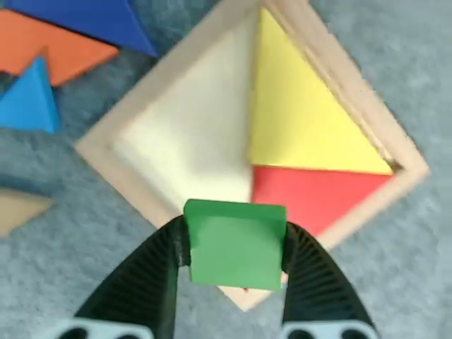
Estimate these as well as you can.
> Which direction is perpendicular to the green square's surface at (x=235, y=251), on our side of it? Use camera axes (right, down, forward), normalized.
(-0.11, 0.46, -0.88)
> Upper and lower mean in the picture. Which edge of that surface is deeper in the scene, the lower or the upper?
The lower edge
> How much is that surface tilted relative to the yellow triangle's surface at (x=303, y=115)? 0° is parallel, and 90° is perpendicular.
15°
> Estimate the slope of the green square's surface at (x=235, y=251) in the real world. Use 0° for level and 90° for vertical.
15°
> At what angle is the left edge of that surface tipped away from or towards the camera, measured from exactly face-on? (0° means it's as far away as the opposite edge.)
Away from the camera by 7°
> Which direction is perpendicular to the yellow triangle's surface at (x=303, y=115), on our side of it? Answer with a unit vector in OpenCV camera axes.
(0.00, 0.23, -0.97)
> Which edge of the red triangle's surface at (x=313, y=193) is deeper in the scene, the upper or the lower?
The lower edge
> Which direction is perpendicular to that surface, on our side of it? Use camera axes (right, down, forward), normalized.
(0.01, 0.26, -0.96)
